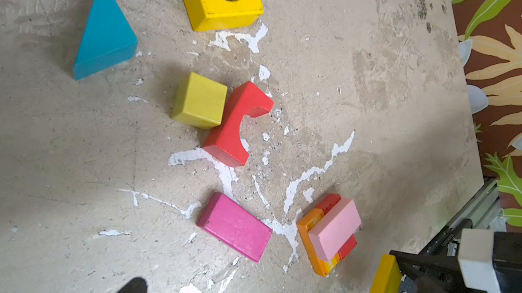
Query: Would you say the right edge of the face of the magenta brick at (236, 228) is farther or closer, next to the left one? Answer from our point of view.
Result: farther
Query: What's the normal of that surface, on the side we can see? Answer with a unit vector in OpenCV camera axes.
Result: x=0.54, y=-0.08, z=-0.84
